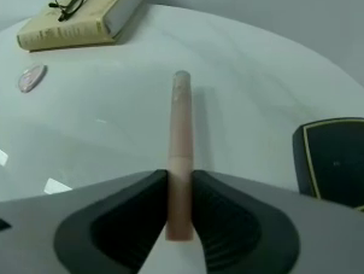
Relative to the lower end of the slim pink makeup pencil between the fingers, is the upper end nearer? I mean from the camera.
No
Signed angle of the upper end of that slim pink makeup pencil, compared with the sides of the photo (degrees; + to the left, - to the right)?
-1
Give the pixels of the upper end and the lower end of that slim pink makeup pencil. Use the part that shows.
column 182, row 71 and column 179, row 241
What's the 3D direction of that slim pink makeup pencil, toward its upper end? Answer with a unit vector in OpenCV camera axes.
[0.01, -0.86, 0.51]
